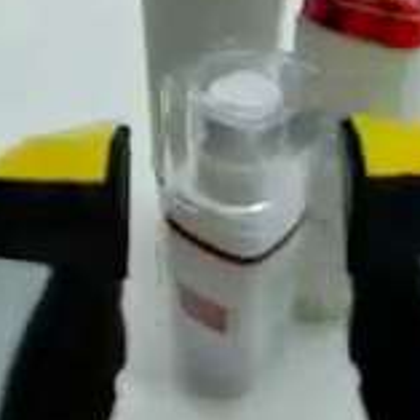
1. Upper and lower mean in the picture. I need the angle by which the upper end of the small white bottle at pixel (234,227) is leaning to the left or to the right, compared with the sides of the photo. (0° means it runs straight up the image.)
7° right
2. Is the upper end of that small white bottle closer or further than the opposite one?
Closer
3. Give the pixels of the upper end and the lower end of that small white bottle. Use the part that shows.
(253,53) and (213,396)
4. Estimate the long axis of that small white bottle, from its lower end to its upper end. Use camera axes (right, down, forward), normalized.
[0.06, -0.75, -0.66]
